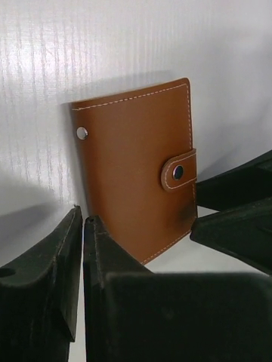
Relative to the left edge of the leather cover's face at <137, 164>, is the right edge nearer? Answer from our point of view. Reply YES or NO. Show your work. Normal (right, down, forward): (0.62, 0.18, -0.76)
Result: NO
